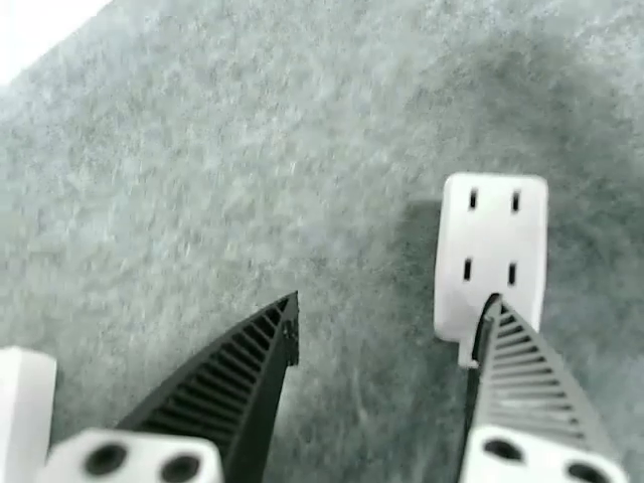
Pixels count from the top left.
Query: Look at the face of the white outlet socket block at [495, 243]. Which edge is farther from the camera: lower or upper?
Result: upper
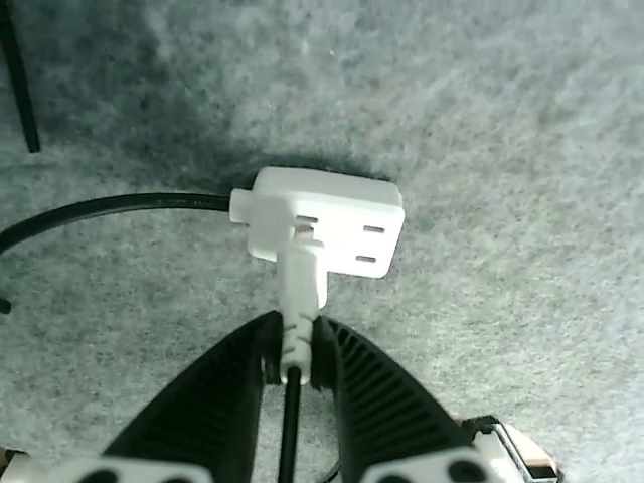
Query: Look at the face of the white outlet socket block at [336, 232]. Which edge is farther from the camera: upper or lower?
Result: lower
